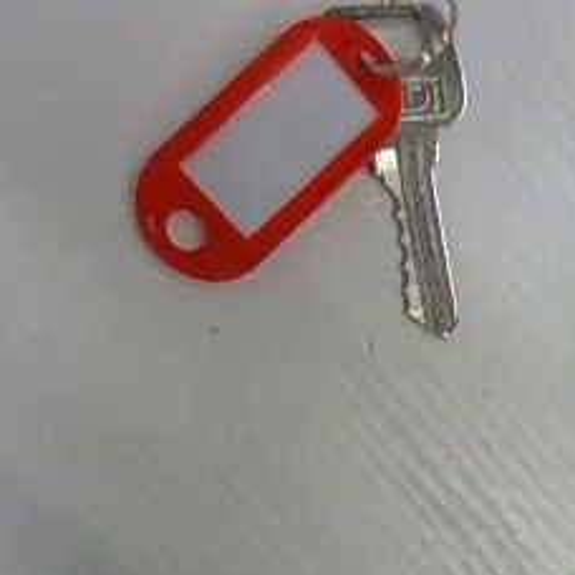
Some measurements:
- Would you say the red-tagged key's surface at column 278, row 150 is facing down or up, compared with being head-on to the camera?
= Up
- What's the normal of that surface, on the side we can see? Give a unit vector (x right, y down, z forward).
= x=0.10, y=-0.15, z=-0.98
